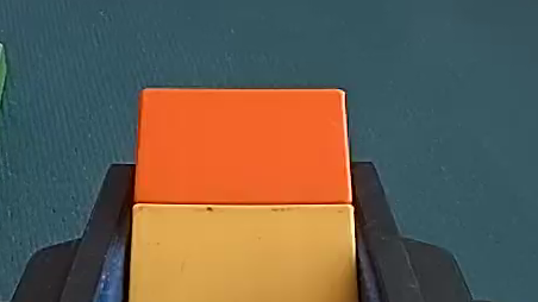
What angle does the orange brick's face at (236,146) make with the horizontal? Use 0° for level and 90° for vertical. 10°
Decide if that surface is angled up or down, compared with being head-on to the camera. up
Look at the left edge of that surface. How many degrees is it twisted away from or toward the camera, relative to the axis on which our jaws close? 1° away
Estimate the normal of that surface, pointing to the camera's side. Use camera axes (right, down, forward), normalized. (0.02, -0.48, -0.88)
